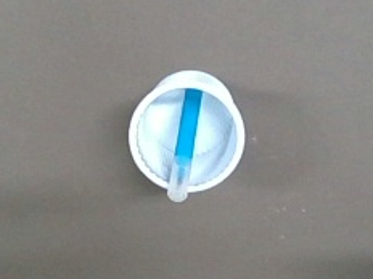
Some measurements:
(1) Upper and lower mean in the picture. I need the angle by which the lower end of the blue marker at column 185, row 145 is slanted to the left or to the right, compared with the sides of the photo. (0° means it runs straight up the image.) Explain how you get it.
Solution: Ends: lower column 175, row 201; upper column 194, row 89
Result: left by 9°
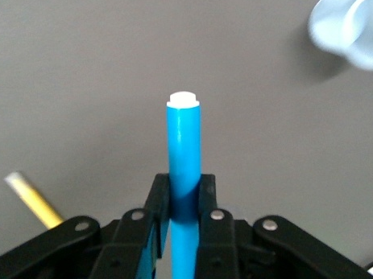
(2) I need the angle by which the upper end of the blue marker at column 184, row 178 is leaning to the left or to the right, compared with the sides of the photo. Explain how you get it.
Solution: Ends: upper column 184, row 92; lower column 183, row 278
Result: 0°
